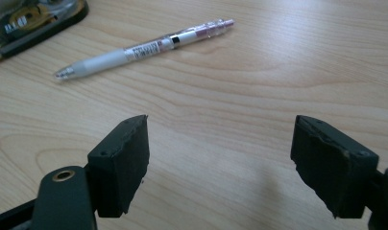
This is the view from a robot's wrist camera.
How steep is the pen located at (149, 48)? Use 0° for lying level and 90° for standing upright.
0 degrees

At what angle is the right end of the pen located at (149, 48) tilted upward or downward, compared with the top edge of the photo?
17 degrees up

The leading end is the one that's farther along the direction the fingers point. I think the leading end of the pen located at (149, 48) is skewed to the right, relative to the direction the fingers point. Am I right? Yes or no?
yes

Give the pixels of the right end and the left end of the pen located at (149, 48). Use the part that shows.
(234, 22) and (55, 77)

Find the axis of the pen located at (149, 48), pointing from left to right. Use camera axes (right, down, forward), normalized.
[0.92, -0.36, 0.17]

